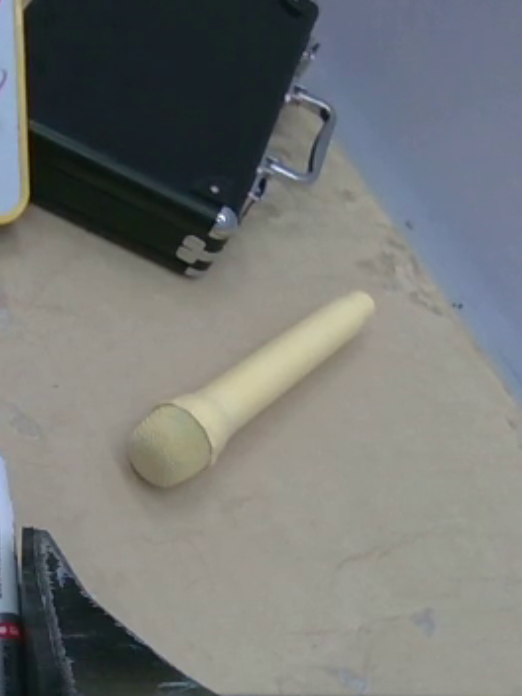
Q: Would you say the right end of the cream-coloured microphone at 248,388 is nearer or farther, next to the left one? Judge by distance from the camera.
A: Farther
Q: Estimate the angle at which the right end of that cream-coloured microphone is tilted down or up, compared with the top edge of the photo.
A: Up by 37 degrees
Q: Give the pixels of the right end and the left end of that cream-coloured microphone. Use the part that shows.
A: 369,296 and 137,472
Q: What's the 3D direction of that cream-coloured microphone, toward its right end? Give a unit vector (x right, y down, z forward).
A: x=0.53, y=-0.40, z=0.75
